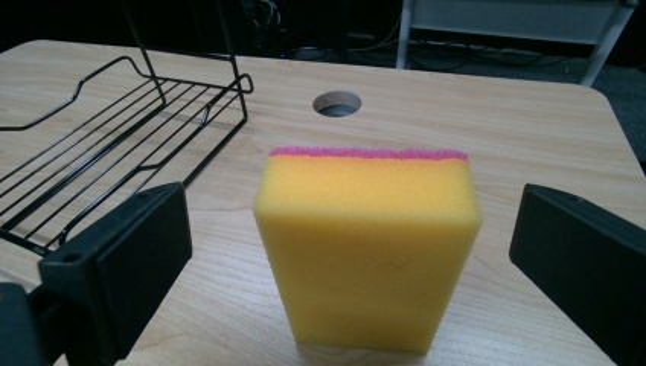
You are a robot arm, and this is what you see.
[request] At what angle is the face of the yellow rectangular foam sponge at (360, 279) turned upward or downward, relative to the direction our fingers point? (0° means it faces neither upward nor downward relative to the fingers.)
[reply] 27° down
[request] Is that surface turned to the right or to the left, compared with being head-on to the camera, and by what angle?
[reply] 4° left
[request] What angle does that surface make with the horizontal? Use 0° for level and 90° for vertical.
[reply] 89°
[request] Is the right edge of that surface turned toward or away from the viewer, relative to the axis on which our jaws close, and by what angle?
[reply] 6° toward
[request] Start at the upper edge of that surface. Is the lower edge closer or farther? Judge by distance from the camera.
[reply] Farther
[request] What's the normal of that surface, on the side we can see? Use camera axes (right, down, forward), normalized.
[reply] [-0.10, 0.70, -0.71]
